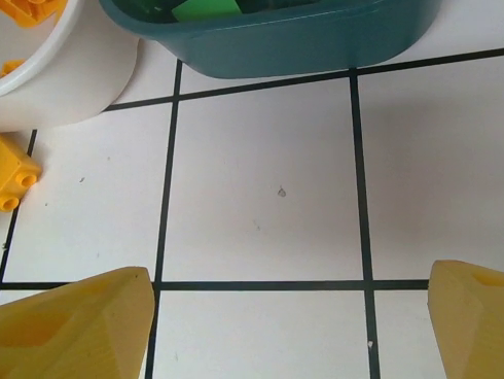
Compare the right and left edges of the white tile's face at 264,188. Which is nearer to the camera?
the right edge
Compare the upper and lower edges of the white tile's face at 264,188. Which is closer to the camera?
the lower edge
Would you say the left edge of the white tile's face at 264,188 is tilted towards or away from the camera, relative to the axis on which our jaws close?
away
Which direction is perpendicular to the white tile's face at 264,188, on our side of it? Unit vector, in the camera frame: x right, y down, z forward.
[-0.35, -0.23, -0.91]
